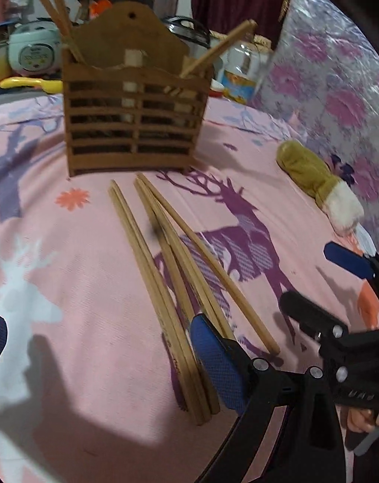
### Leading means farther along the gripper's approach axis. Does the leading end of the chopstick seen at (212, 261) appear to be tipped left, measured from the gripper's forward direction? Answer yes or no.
yes

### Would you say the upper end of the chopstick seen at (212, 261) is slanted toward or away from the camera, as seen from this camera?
away from the camera

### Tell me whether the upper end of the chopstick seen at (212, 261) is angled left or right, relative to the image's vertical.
left

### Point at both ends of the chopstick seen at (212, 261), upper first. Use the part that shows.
(137, 175) and (275, 355)

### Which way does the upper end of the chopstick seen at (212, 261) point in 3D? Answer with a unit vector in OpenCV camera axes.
x=-0.60, y=-0.72, z=0.35

